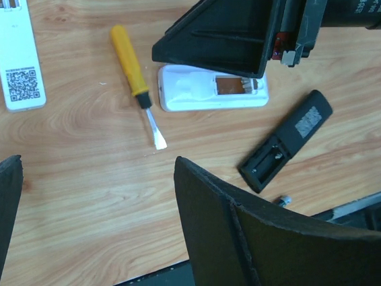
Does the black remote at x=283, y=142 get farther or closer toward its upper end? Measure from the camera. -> Farther
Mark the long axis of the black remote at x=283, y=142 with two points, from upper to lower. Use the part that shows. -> x=325, y=94 and x=245, y=184
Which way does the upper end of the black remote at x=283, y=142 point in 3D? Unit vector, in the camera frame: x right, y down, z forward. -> x=0.64, y=-0.67, z=0.37
